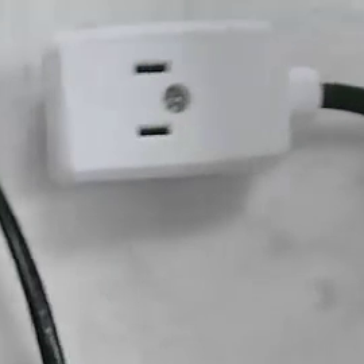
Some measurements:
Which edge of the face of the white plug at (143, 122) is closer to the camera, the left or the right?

the left edge

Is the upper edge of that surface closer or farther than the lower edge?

farther

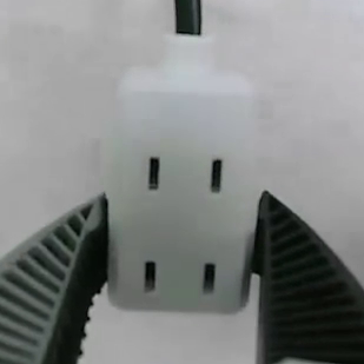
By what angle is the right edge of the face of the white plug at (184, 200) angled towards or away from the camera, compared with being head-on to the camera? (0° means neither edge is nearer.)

2° away from the camera

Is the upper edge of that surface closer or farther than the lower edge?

closer

